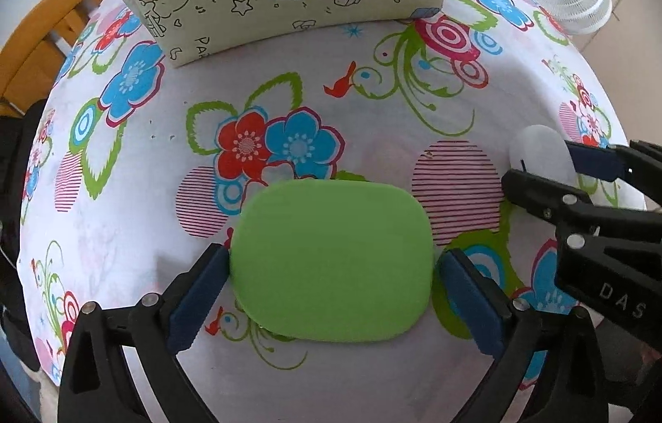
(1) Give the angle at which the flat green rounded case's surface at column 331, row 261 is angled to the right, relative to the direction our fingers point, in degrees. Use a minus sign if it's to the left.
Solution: -2
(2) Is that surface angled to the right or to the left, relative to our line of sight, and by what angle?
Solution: to the left by 1 degree
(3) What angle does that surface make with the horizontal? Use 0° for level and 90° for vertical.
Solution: 1 degree
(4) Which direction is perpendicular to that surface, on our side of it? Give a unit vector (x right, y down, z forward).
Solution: [-0.02, -0.18, -0.98]
